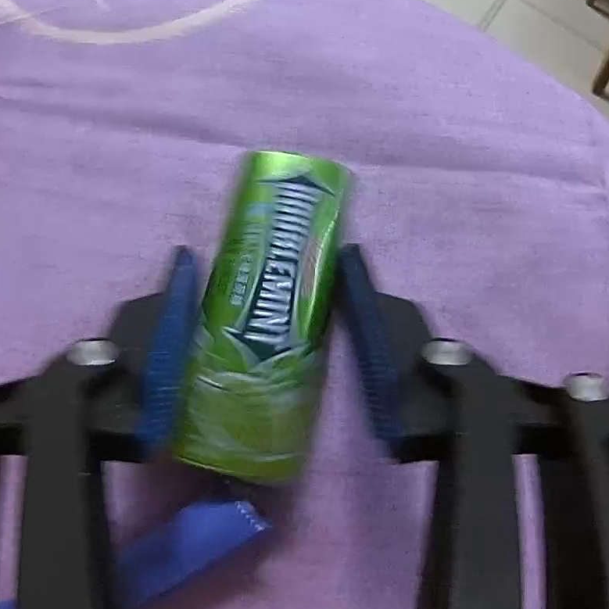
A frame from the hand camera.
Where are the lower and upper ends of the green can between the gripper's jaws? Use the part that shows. (235,482) and (294,153)
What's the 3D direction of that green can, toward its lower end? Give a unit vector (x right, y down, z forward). x=-0.15, y=0.97, z=-0.17
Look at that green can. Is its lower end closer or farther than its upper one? closer
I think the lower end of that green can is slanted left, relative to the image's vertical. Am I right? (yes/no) yes
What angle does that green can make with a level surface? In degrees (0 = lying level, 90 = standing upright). 5°
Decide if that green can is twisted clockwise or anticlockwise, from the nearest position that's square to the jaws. clockwise
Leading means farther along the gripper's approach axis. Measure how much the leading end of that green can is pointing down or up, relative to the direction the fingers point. 48° up
